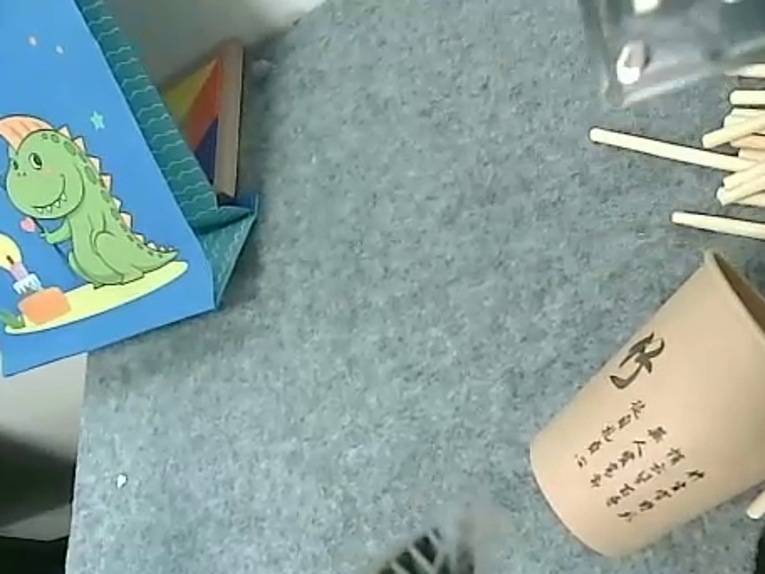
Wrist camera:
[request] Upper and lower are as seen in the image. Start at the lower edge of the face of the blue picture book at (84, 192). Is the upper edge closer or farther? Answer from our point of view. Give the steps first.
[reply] Normal (right, down, forward): (-0.38, 0.29, -0.88)
Result: Closer.
